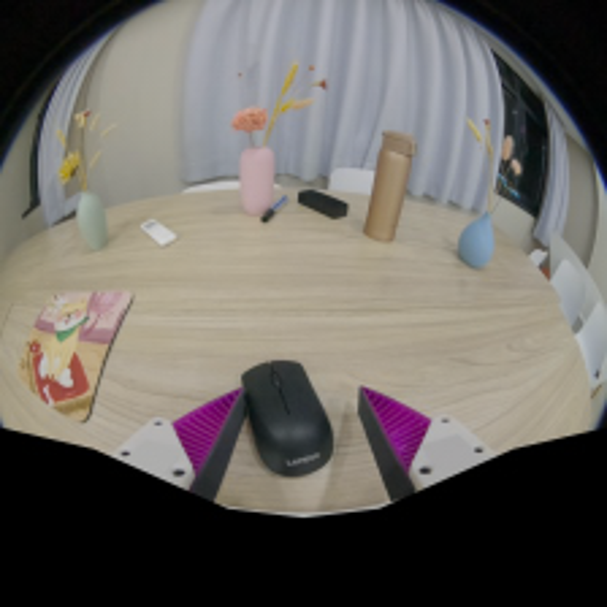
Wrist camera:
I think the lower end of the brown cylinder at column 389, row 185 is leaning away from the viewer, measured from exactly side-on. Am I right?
yes
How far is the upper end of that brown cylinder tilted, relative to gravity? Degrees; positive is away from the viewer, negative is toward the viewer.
1
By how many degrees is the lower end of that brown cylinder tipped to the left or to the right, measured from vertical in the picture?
12 degrees left
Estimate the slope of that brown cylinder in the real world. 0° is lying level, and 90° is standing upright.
88 degrees
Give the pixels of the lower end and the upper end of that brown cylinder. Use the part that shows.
column 377, row 239 and column 399, row 133
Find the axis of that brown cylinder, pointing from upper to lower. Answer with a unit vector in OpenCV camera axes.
[-0.07, 0.74, 0.67]
